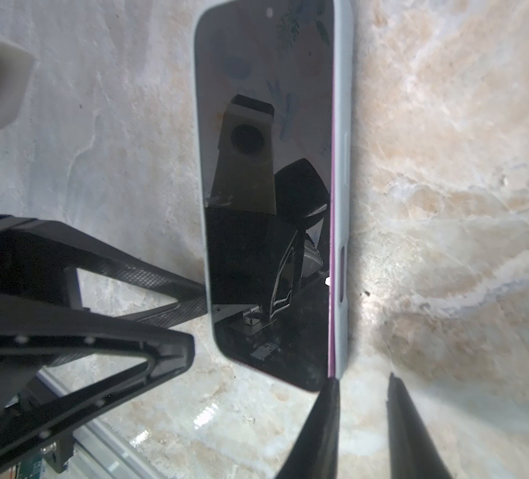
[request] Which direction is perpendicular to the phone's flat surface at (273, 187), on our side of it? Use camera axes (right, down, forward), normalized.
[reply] [-0.63, 0.15, -0.76]
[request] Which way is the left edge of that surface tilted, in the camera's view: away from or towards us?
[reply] Away from us
